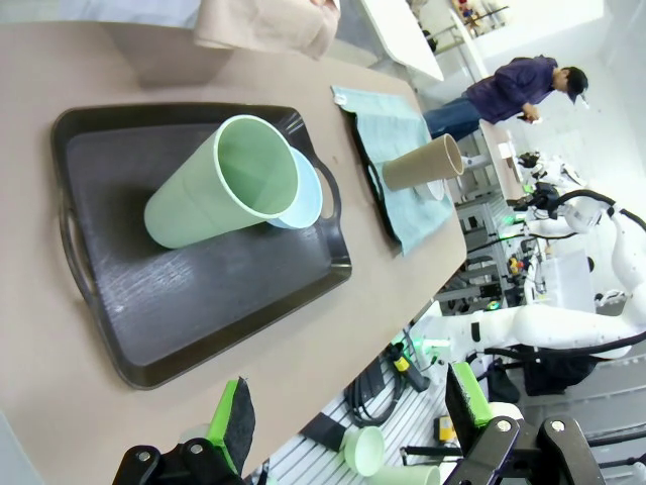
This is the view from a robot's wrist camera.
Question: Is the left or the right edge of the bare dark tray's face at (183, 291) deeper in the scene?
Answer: right

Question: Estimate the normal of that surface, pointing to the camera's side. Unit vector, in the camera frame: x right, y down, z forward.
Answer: x=0.75, y=-0.22, z=-0.63

